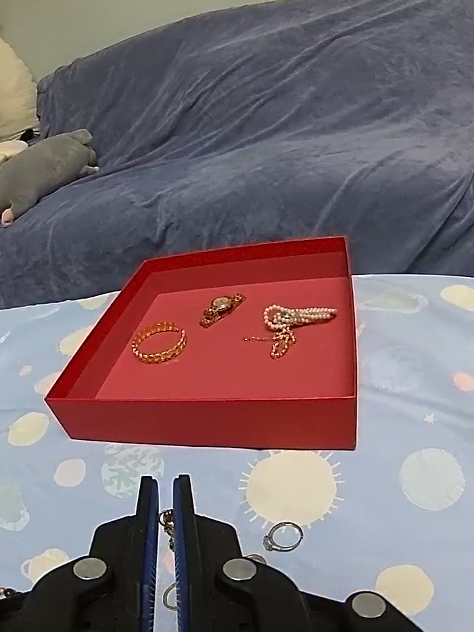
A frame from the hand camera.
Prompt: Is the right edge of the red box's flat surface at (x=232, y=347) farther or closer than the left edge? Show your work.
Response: Normal (right, down, forward): x=-0.21, y=-0.81, z=-0.54
Result: Closer.

